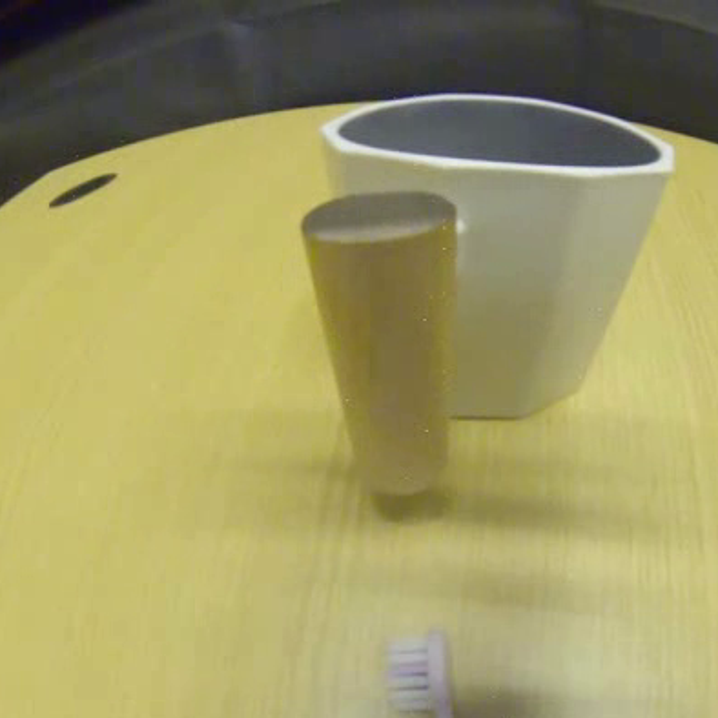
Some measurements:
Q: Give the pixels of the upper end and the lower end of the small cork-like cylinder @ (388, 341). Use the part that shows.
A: (368, 193) and (409, 494)
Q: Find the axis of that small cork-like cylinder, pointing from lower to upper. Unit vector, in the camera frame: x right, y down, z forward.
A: x=-0.13, y=-0.73, z=-0.67
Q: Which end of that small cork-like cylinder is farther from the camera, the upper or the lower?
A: Lower.
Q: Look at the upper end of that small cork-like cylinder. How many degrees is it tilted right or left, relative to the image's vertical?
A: Left by 8 degrees.
